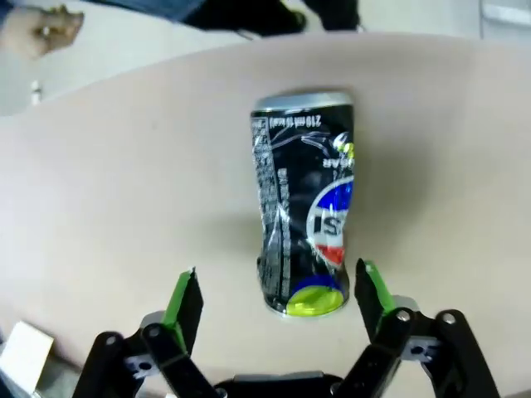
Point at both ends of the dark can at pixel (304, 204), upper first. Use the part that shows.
(301, 92) and (303, 316)
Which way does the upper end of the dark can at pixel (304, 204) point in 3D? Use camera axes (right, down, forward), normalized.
(-0.05, -0.97, -0.24)
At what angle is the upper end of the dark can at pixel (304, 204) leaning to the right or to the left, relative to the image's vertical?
To the left by 1°
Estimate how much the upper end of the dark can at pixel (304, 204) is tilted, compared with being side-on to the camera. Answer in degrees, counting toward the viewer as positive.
18
